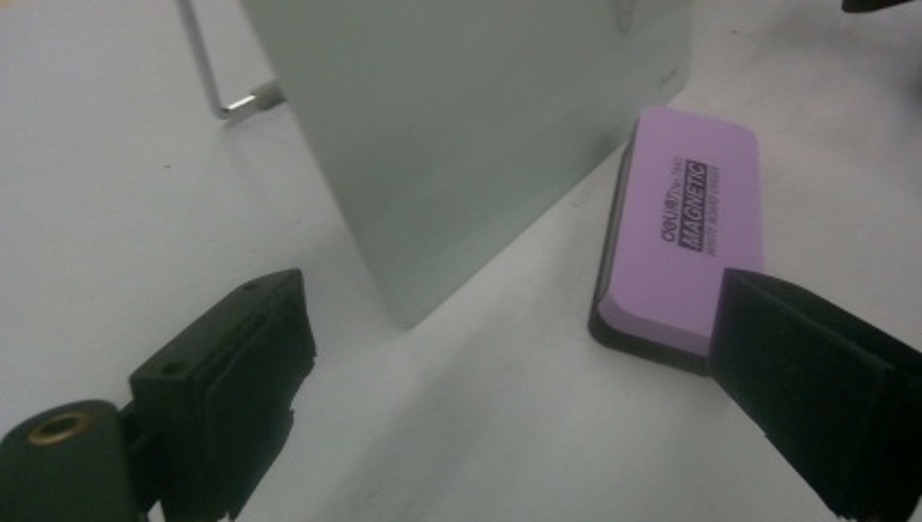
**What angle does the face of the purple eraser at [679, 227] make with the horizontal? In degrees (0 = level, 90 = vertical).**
1°

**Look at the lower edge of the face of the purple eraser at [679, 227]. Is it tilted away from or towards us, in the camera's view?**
towards

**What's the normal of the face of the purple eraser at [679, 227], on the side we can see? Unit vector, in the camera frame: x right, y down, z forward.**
[0.04, -0.56, -0.83]

